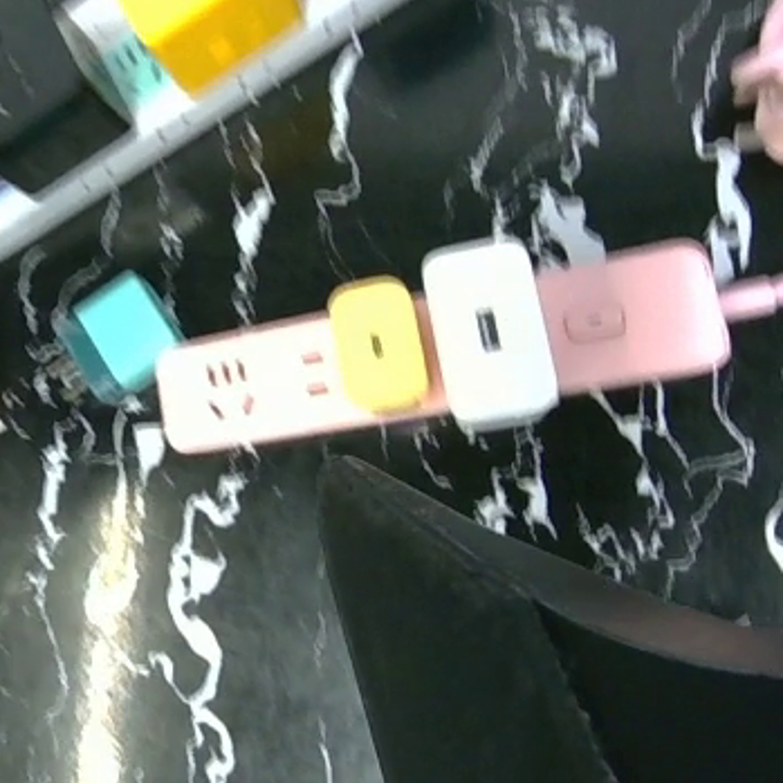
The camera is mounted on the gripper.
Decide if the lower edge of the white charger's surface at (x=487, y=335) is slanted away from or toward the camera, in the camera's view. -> toward
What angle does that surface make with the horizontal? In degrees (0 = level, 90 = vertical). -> 2°
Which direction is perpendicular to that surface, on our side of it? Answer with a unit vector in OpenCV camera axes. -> x=-0.06, y=-0.11, z=-0.99
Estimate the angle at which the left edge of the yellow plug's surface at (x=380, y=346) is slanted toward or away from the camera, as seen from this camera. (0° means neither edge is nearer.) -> away by 8°
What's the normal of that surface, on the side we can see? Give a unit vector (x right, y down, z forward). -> x=-0.12, y=-0.07, z=-0.99
